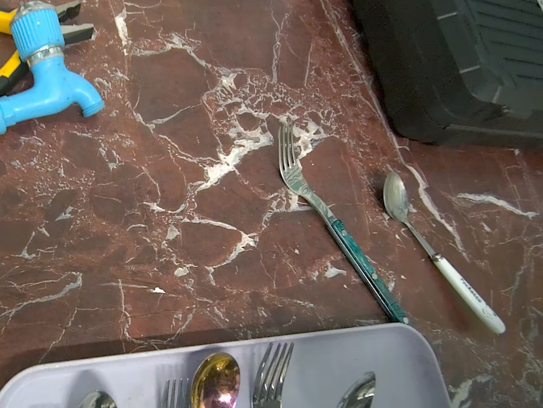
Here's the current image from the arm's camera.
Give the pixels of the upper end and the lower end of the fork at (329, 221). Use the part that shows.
(266, 135) and (405, 324)
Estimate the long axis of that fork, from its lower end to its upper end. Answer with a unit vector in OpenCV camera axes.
(-0.56, -0.82, -0.07)
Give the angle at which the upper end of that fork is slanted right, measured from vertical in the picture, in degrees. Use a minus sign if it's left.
-36
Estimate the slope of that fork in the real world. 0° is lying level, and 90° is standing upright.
1 deg
